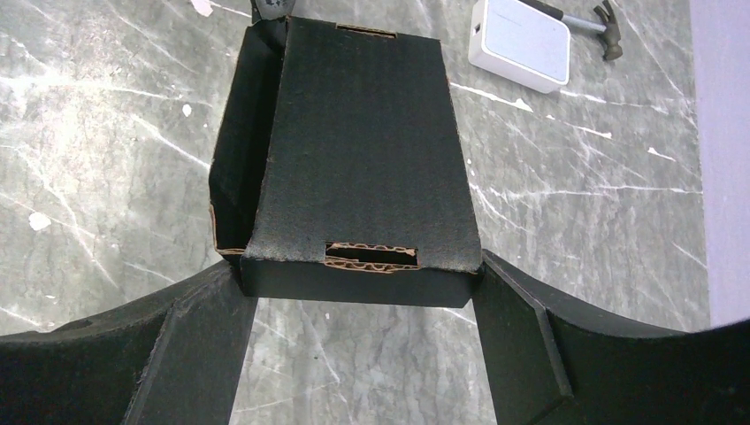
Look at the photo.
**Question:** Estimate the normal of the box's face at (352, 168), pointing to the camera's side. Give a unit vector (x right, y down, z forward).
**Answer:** [0.18, -0.55, -0.82]

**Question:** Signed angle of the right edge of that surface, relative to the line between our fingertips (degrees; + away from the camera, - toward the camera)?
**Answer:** 12

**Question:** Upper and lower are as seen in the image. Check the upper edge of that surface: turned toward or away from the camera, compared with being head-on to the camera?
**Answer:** away

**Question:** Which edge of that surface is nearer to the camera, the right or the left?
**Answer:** left

